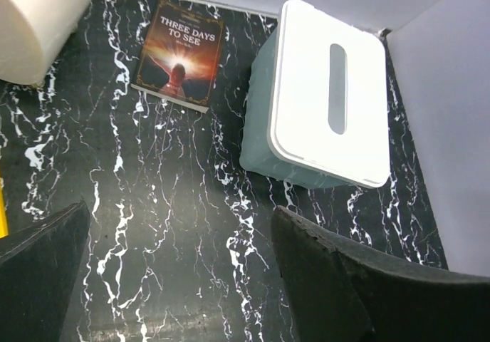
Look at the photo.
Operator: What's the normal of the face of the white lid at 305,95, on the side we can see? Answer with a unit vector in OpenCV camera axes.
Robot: [0.49, -0.25, -0.84]
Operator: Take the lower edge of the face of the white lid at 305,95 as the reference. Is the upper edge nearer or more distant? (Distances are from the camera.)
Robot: more distant
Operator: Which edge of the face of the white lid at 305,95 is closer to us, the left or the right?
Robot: left
